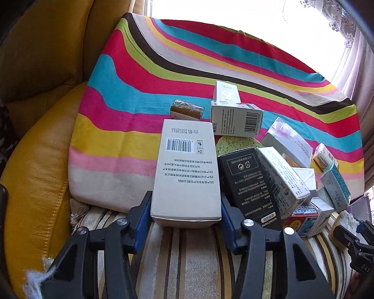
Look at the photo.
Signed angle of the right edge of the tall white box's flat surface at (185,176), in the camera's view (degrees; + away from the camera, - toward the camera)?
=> 4
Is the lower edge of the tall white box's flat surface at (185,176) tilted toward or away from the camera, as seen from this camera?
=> Toward the camera.
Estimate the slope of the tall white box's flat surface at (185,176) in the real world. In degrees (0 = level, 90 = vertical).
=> 3 degrees.
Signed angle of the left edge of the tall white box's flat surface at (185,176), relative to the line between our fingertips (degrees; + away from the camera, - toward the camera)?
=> -2
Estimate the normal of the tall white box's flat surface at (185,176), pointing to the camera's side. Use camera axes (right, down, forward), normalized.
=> [0.07, -0.60, -0.80]
